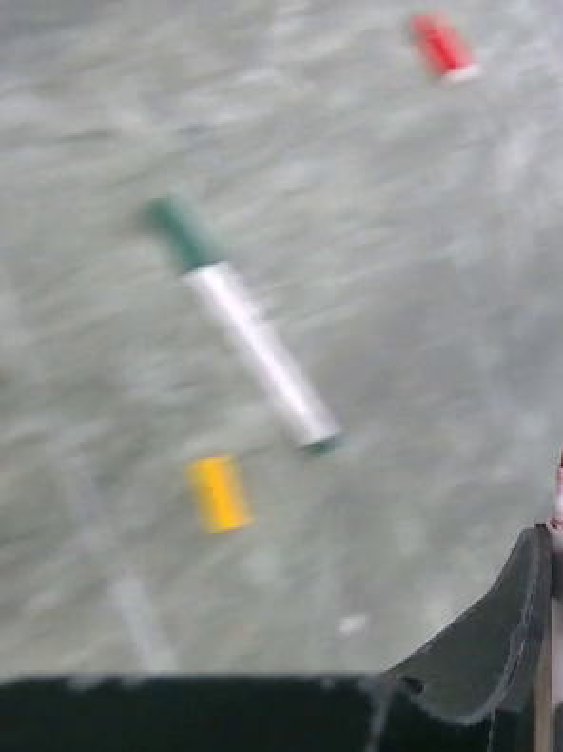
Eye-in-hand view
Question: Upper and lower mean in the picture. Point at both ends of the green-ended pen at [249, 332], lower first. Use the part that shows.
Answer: [328, 449] and [159, 199]

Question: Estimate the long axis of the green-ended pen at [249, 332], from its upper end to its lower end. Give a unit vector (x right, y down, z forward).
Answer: x=0.53, y=0.85, z=0.01

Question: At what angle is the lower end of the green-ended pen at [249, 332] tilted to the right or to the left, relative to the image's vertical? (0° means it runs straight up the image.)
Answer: 34° right

